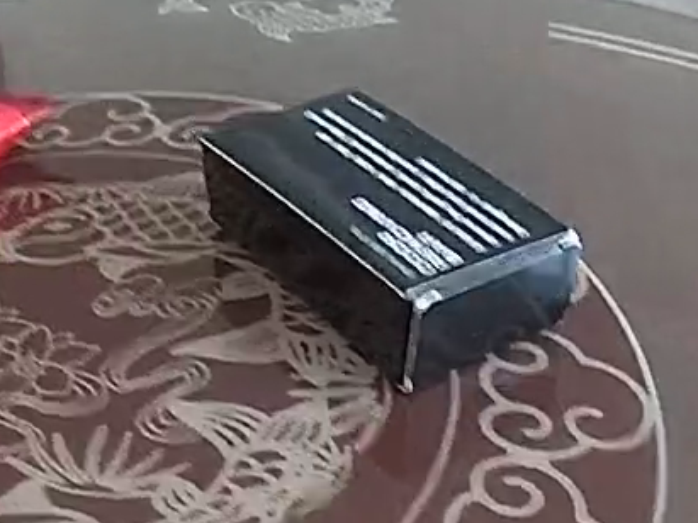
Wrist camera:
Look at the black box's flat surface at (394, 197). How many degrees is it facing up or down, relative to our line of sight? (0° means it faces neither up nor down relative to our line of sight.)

up by 57 deg

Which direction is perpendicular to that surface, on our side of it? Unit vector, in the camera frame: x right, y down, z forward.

(0.00, -0.80, -0.59)

